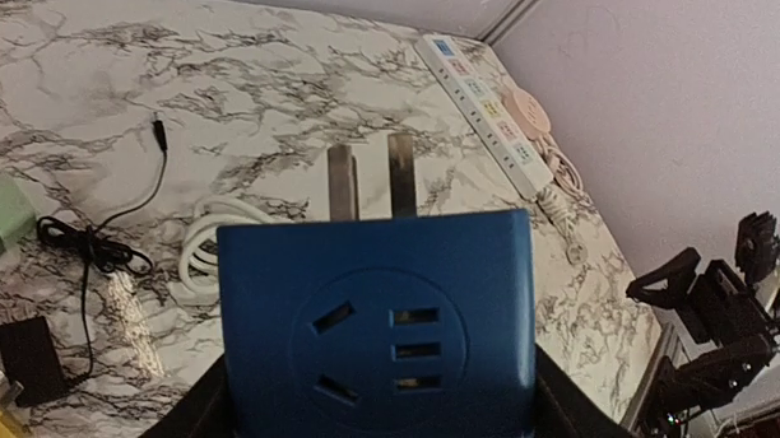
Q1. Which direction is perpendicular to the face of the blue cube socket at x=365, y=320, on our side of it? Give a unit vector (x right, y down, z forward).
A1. x=0.01, y=0.00, z=-1.00

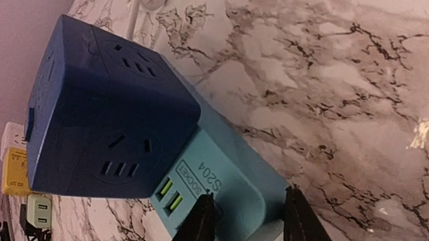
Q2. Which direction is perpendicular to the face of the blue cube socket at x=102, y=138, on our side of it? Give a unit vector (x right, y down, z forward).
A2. x=0.50, y=0.60, z=-0.63

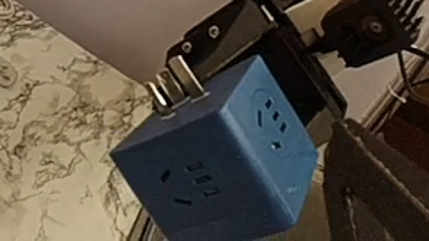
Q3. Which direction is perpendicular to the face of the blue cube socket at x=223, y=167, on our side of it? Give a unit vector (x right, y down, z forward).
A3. x=-0.31, y=0.47, z=-0.83

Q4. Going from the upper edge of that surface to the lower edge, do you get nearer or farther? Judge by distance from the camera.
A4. farther

